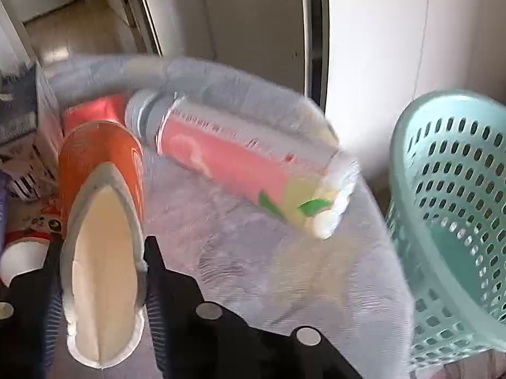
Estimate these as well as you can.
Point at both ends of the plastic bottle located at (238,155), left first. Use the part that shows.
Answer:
(126,108) and (346,207)
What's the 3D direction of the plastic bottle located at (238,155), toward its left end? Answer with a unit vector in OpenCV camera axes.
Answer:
(-0.82, -0.41, 0.39)
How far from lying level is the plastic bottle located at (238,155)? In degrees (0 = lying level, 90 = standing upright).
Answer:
4 deg
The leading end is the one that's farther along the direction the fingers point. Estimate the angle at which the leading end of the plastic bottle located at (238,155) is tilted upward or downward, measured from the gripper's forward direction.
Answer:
12 deg up
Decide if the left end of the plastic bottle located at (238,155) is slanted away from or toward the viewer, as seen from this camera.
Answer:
Away
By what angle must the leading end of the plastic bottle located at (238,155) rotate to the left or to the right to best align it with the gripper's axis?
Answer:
Turn it 35 deg right
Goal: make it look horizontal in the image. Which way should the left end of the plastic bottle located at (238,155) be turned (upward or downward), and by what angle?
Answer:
Turn it 24 deg down
